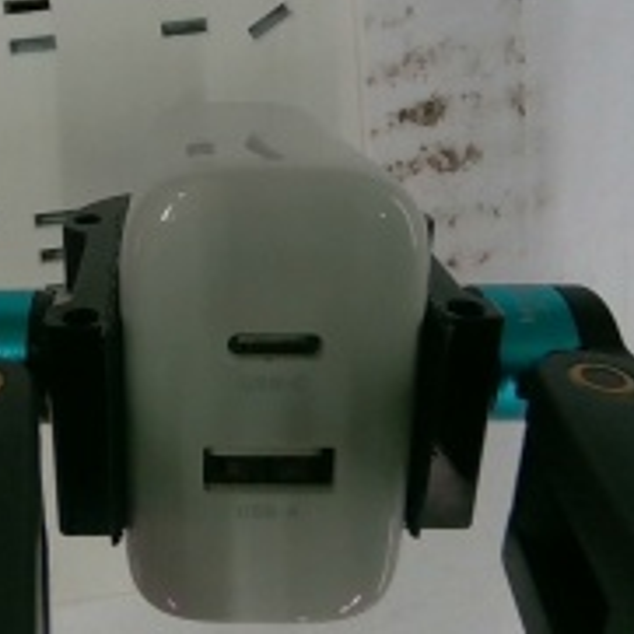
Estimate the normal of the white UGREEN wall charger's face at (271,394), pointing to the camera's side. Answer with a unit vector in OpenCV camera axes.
(0.21, 0.36, -0.91)
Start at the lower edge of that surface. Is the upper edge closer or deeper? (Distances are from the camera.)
Closer.
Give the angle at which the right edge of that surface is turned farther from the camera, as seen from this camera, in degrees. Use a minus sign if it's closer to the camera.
10
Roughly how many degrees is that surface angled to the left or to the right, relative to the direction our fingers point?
Right by 1 degree.
